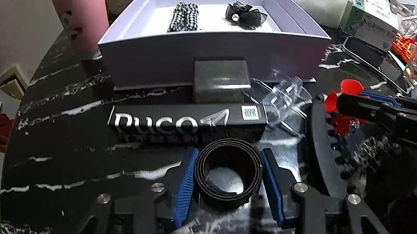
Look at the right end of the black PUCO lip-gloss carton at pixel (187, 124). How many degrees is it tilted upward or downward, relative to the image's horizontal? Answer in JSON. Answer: {"direction": "up", "degrees": 1}
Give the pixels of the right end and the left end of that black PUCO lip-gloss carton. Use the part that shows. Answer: (266, 121) and (108, 124)
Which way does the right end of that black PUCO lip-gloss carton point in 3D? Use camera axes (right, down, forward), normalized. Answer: [1.00, -0.03, -0.03]
